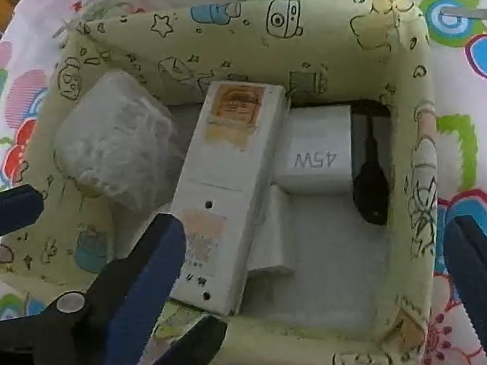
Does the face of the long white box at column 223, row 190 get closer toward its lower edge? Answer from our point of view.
Yep
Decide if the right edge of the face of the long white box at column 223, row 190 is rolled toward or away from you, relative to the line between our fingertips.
Toward me
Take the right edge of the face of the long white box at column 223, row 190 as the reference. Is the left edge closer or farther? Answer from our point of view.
Farther
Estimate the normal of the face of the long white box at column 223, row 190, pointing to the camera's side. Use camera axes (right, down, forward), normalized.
[-0.34, -0.27, -0.90]
